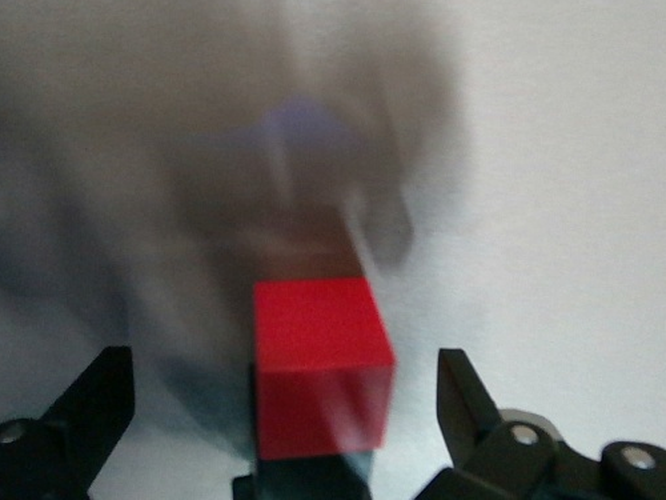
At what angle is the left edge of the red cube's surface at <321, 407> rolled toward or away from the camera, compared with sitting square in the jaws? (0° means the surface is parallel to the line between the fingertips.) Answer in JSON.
{"direction": "toward", "degrees": 8}
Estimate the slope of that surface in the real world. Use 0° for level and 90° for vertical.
9°.
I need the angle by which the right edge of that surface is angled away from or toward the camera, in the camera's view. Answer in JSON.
{"direction": "away", "degrees": 12}
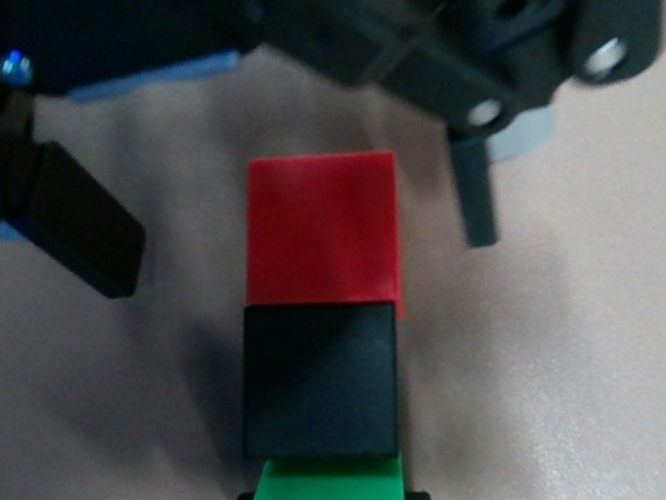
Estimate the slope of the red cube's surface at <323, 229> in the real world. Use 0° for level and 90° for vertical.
5°.
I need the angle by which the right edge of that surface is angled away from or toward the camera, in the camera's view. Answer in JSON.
{"direction": "toward", "degrees": 8}
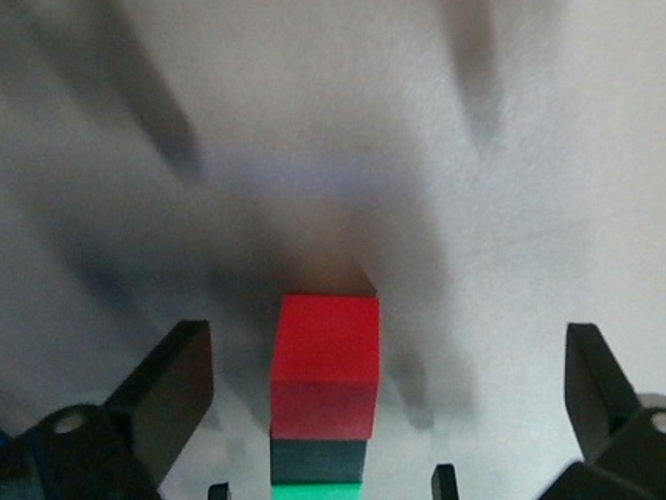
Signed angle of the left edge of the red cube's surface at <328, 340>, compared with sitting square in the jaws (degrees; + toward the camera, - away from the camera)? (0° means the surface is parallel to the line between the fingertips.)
9
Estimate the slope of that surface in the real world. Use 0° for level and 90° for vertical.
84°.
